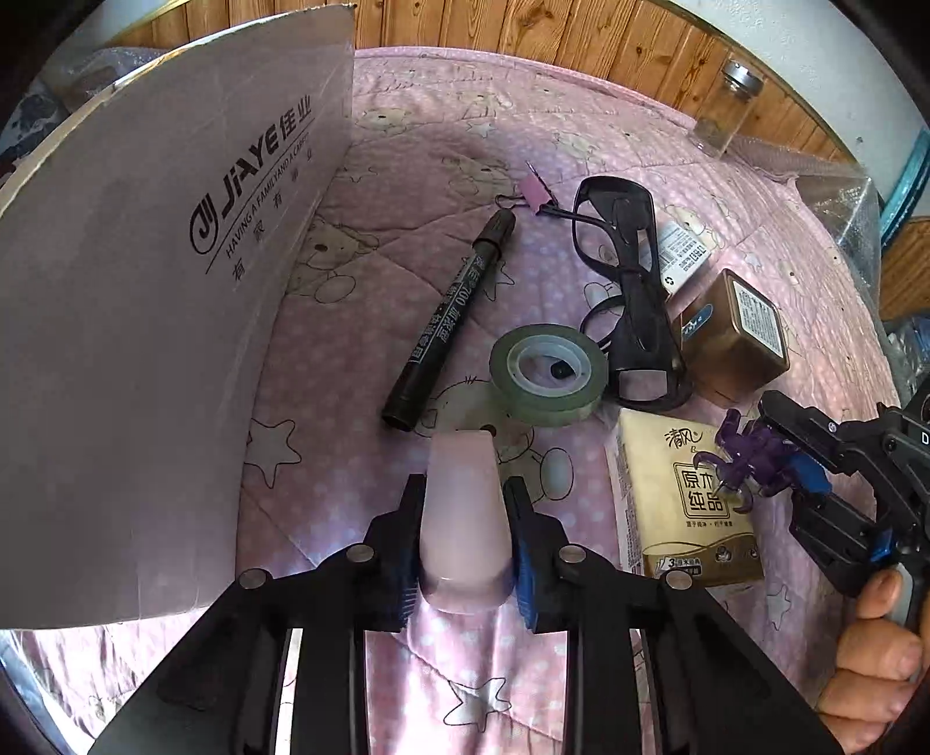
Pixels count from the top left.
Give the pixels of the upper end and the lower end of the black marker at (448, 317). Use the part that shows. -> (508, 209) and (392, 427)
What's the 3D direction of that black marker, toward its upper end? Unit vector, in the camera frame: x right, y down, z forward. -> [0.37, -0.82, 0.44]
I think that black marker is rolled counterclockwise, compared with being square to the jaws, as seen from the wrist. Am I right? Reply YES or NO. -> NO
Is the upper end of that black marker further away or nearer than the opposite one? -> Further away.
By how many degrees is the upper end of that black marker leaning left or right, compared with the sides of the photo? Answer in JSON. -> {"direction": "right", "degrees": 28}
